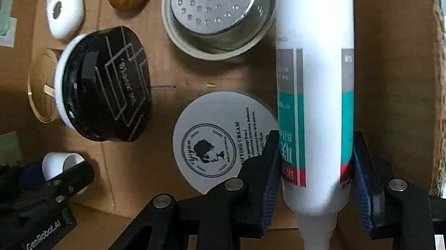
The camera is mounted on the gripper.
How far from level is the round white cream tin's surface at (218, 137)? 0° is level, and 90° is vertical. 1°
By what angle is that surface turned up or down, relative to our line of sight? 14° down
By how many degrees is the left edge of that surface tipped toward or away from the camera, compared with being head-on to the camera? 13° away
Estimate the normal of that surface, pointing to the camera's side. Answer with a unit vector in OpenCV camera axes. [-0.19, 0.19, -0.96]
